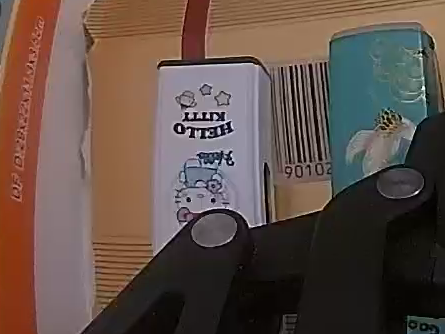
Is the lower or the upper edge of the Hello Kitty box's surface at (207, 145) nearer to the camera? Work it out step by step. Normal (right, down, forward): (-0.32, -0.23, -0.92)
Result: The lower edge
